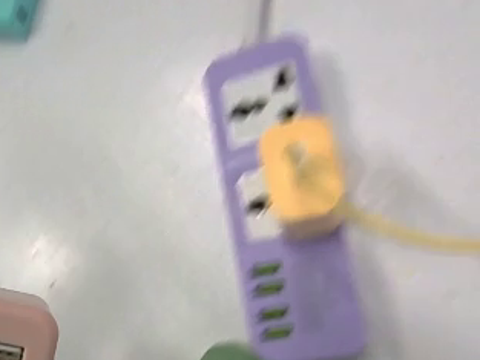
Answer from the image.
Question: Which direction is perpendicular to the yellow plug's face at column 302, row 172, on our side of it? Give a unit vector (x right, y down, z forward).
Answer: [-0.17, -0.23, -0.96]

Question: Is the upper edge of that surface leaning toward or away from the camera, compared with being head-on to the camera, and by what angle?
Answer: away by 14°

